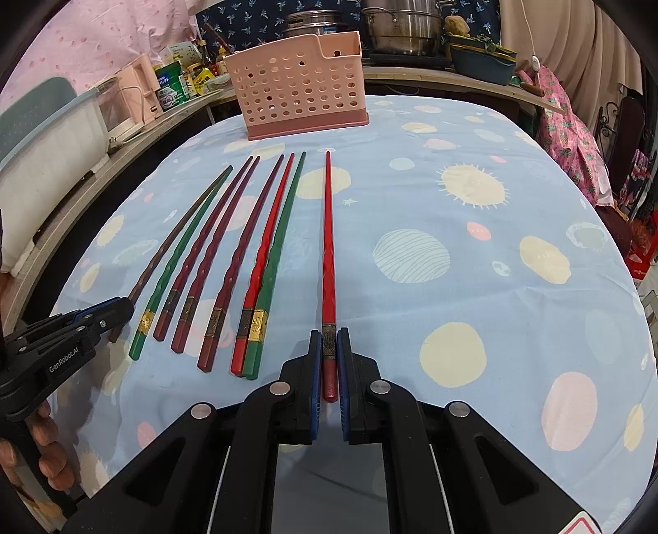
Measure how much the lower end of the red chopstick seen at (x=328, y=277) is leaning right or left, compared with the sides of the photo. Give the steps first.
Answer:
Ends: lower (x=329, y=403); upper (x=327, y=150)
Result: Right by 1 deg.
